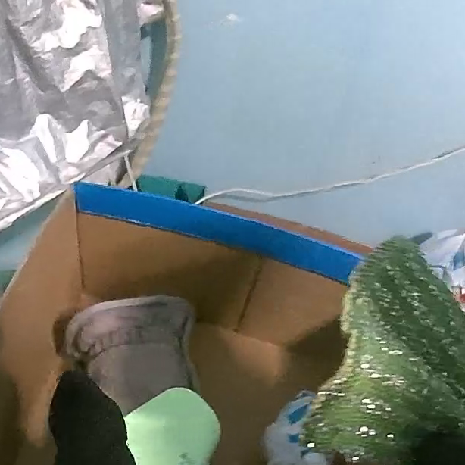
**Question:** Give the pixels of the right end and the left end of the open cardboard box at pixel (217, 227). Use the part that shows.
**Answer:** (356, 272) and (73, 196)

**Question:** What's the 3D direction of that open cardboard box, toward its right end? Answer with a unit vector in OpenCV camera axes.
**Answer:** [0.97, 0.26, 0.03]

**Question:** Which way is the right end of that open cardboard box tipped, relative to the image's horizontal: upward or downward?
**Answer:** Down.

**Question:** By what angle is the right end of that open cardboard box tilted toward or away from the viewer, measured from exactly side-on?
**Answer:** 0°.

